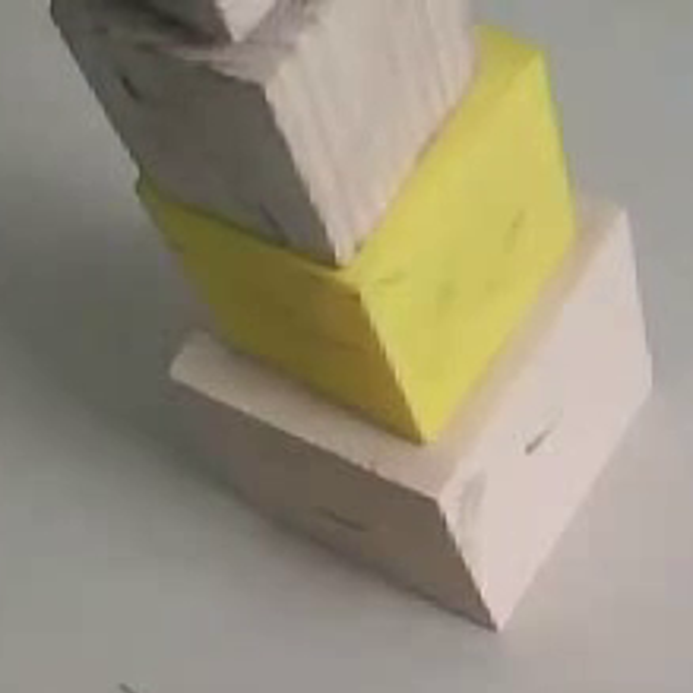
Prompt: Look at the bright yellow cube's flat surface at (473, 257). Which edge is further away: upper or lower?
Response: the lower edge

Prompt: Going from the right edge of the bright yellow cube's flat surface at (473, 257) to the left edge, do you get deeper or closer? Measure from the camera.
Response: closer

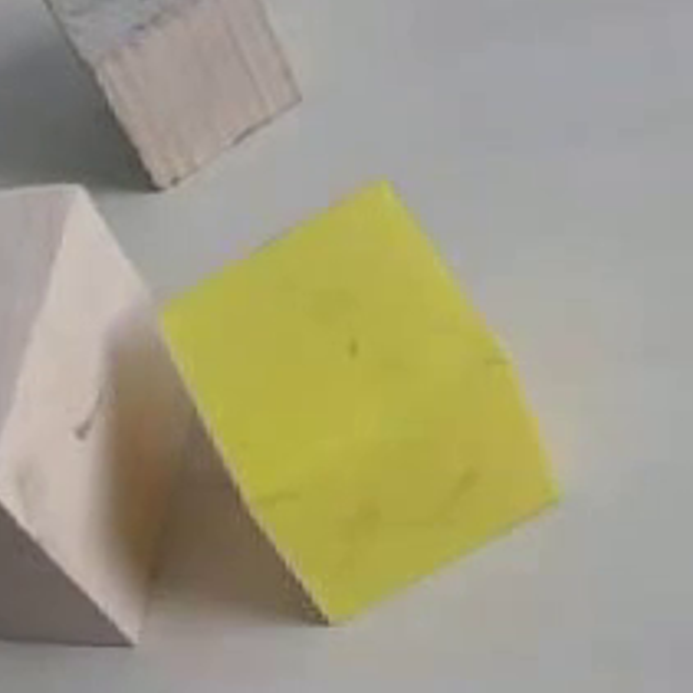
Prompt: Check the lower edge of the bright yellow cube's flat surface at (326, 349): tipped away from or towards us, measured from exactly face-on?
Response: towards us

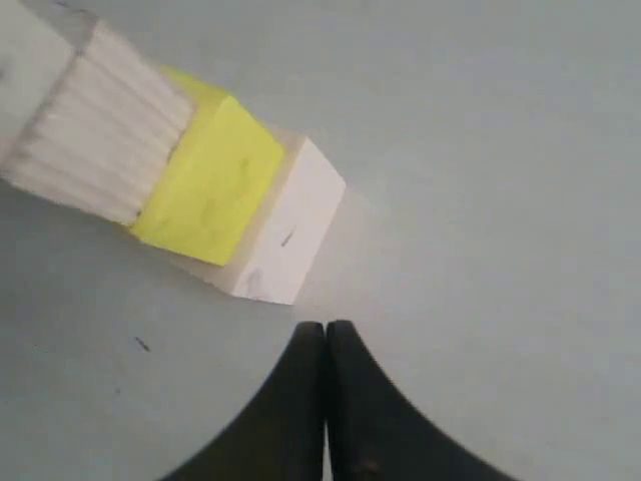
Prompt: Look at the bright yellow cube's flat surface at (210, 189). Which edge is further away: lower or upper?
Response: the lower edge

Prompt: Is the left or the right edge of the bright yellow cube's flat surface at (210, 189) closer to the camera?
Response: the left edge

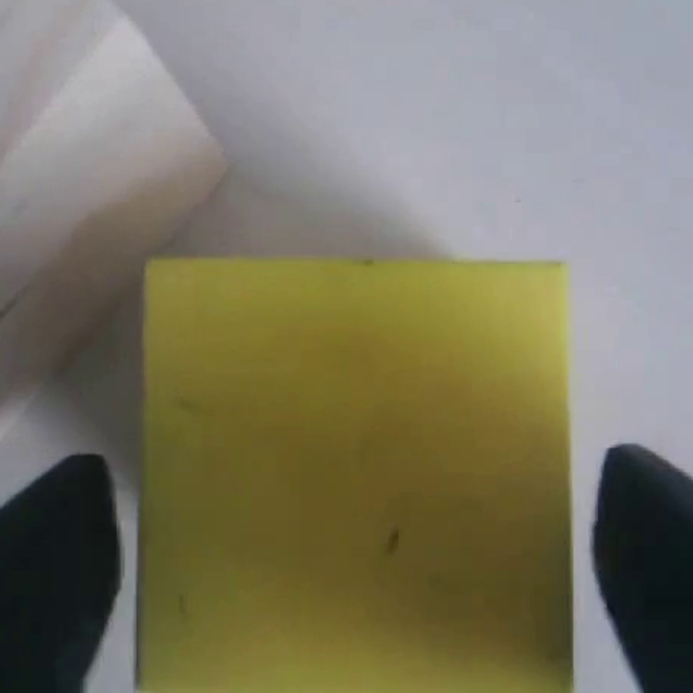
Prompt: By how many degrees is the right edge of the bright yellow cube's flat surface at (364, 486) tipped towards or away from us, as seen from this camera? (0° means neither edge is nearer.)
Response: away from us by 2°

